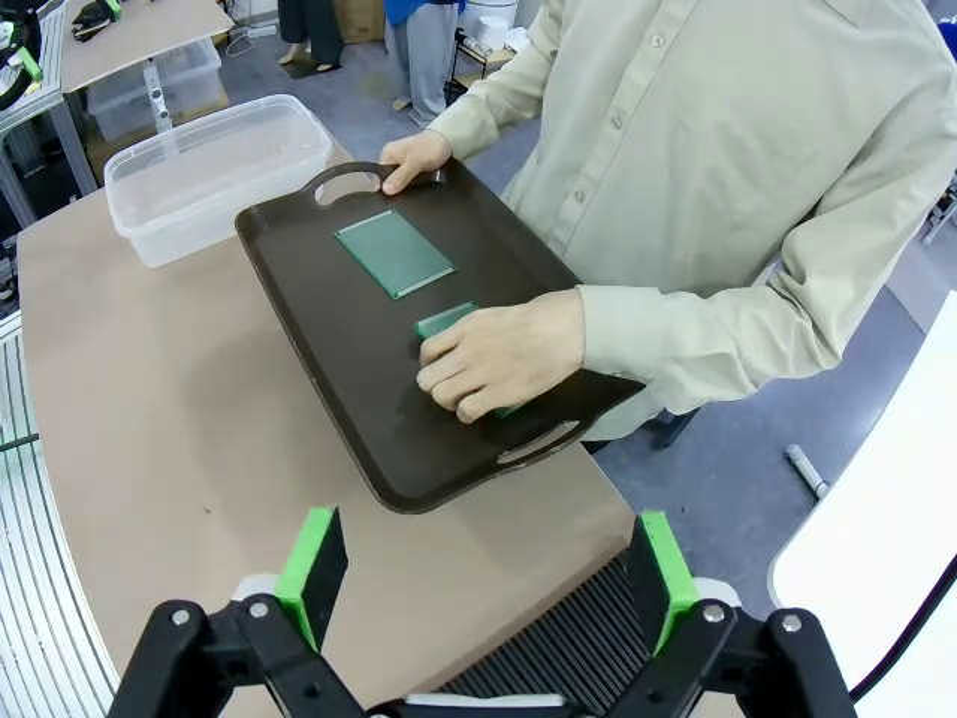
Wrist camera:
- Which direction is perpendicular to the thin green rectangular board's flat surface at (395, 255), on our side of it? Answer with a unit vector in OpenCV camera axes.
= [0.14, -0.54, -0.83]
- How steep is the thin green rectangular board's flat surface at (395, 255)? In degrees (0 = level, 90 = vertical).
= 2°
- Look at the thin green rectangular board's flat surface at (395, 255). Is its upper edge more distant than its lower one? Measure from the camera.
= yep
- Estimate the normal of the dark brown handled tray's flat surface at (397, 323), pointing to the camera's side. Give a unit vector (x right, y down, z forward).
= [0.12, -0.56, -0.82]
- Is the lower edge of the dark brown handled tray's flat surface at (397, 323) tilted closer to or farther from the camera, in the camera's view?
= closer to the camera
